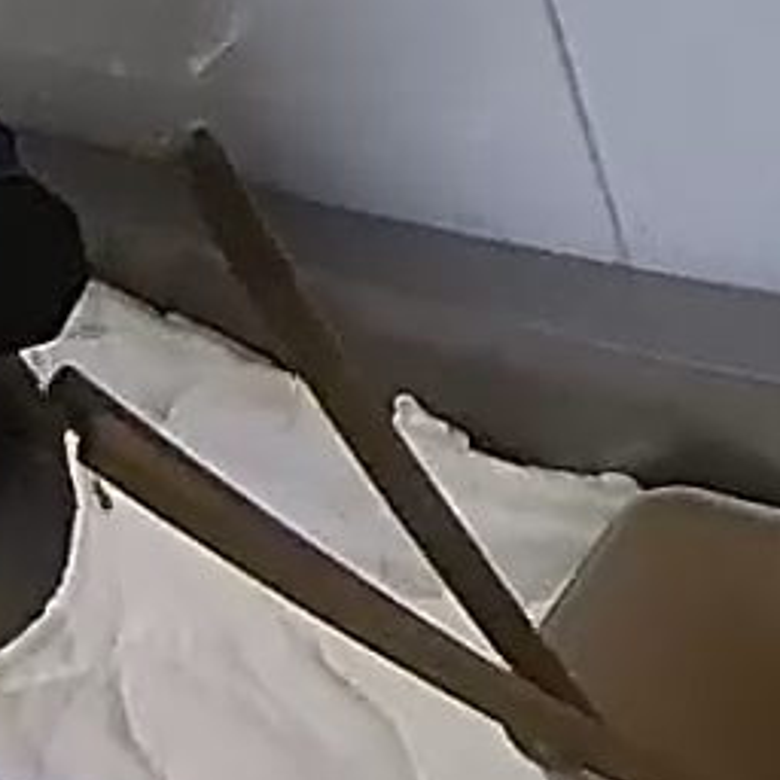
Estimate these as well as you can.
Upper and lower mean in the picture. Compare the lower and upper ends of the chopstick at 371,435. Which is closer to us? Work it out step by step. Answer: Ends: upper 186,136; lower 579,719
Axis, lower to upper (right, down, forward): [-0.48, -0.71, -0.52]
Result: Upper
